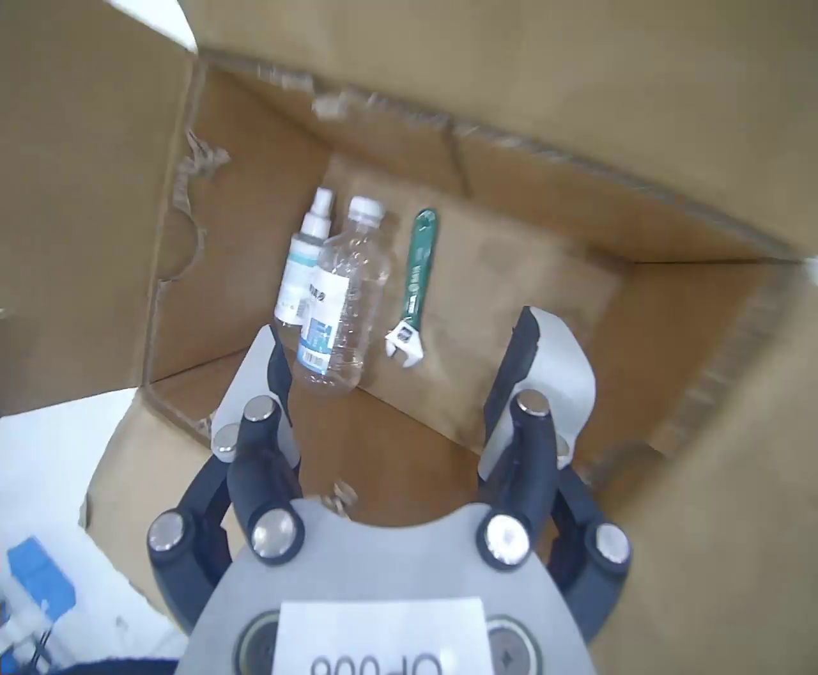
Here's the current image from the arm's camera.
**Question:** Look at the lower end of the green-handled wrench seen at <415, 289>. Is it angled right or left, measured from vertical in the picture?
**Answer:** Left.

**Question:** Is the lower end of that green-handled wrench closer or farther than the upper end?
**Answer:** Farther.

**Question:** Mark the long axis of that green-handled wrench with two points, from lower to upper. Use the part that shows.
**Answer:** <401, 366> and <429, 208>

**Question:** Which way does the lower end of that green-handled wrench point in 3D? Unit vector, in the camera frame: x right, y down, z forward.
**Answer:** [-0.17, 0.94, 0.29]

